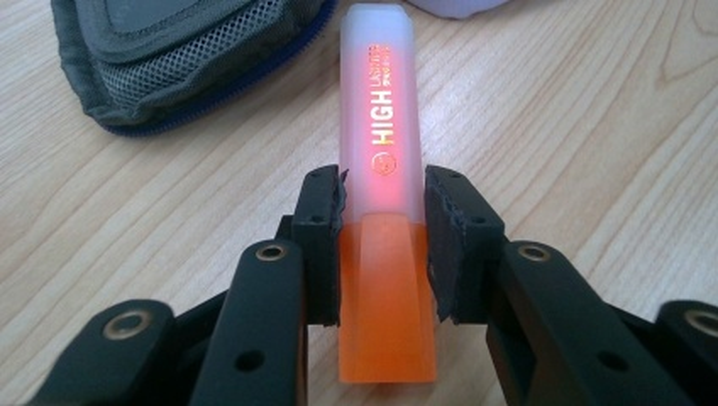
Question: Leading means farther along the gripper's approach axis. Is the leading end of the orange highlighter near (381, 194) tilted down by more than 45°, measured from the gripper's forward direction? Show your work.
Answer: Ends: upper (370, 3); lower (391, 382)
Axis, lower to upper (right, down, forward): x=-0.03, y=-0.94, z=0.33
Fingers: x=0.00, y=-0.30, z=0.95
Result: no

